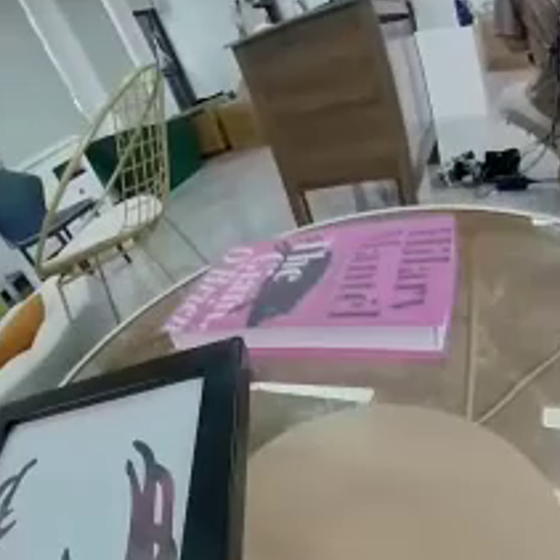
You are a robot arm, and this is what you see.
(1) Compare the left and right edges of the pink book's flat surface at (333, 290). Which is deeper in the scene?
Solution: The left edge.
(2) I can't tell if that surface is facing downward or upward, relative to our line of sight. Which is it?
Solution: Upward.
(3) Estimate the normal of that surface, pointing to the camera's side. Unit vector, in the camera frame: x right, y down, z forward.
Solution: [-0.30, -0.84, -0.45]
